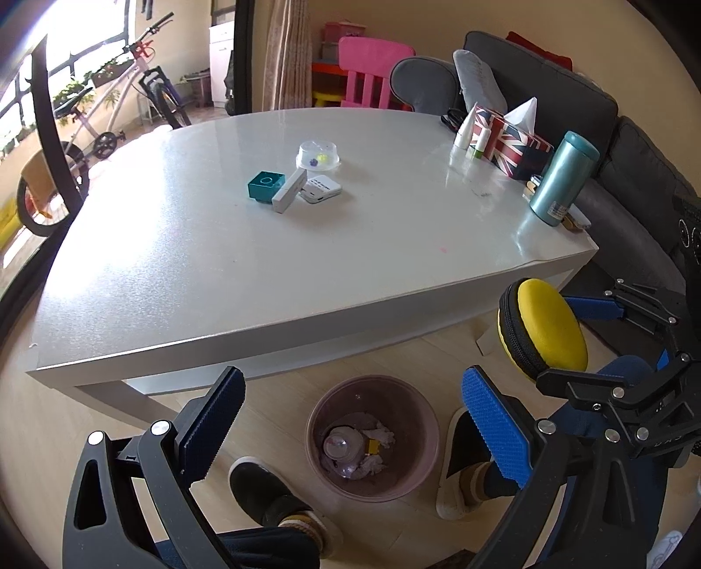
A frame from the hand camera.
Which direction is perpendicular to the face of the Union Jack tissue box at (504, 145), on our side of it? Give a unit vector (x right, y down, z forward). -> x=-0.92, y=0.24, z=-0.31
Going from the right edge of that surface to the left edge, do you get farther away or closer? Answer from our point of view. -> Farther away.
